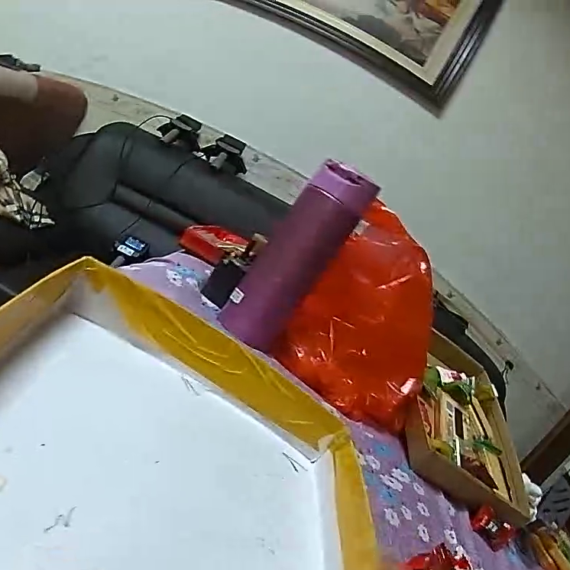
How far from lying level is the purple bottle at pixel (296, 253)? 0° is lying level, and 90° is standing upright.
81°
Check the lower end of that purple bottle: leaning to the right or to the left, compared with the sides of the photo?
To the left
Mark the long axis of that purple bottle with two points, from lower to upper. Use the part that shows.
(241, 341) and (350, 166)
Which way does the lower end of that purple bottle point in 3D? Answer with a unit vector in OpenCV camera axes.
x=-0.54, y=0.84, z=0.04
